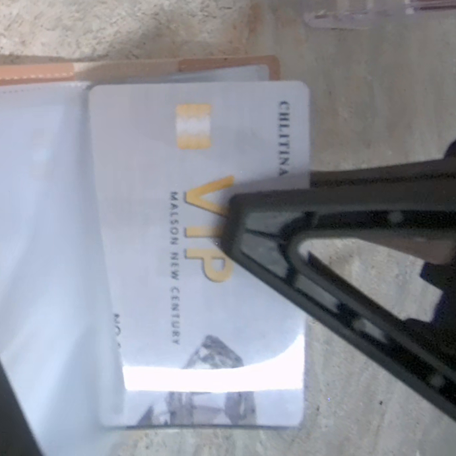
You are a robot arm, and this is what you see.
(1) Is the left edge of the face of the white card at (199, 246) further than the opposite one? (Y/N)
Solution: N
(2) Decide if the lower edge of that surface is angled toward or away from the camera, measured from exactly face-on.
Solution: Away
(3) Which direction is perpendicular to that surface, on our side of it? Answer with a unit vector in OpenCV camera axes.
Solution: [0.54, 0.27, -0.80]
